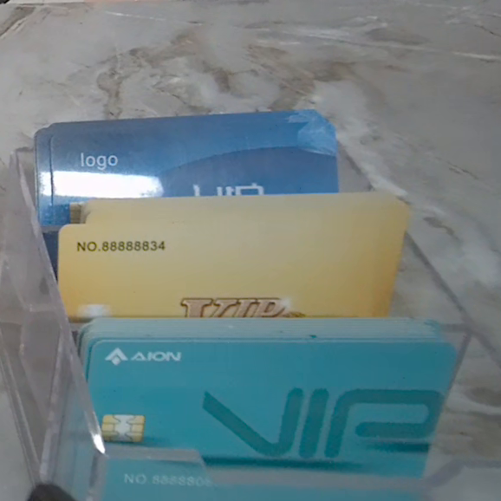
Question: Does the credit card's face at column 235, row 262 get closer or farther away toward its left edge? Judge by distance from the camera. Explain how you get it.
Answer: Normal (right, down, forward): x=0.55, y=-0.02, z=-0.84
Result: Closer.

